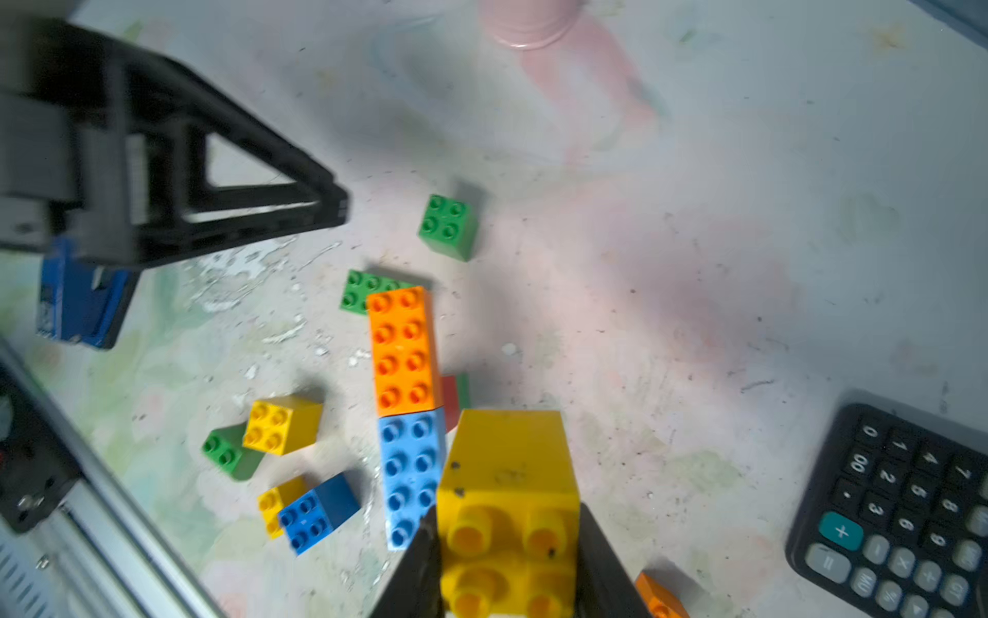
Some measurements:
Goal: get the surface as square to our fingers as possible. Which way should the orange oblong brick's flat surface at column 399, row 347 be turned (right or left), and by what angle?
Turn it right by 5°
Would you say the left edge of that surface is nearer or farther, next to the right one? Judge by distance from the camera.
Farther
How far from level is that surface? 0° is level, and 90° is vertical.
1°
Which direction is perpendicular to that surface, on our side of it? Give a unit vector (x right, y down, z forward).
(-0.10, -0.14, -0.99)
